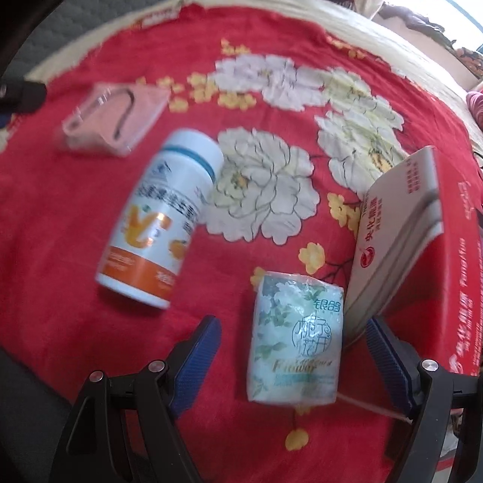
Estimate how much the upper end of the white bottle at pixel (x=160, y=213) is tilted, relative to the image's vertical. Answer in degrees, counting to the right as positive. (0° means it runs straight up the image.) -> 24
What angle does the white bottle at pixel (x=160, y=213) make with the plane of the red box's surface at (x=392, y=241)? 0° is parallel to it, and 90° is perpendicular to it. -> 5 deg
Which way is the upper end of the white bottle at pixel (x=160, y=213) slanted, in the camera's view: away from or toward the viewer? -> away
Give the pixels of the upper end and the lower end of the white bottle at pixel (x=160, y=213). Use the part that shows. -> (x=203, y=133) and (x=130, y=298)
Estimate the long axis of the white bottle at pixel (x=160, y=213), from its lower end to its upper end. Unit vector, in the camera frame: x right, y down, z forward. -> [0.27, -0.90, 0.34]
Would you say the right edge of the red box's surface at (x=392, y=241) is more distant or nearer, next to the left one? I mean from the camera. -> nearer
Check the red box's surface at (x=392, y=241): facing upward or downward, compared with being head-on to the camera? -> up
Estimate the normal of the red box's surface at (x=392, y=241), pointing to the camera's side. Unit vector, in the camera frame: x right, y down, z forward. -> [-0.91, -0.40, -0.08]
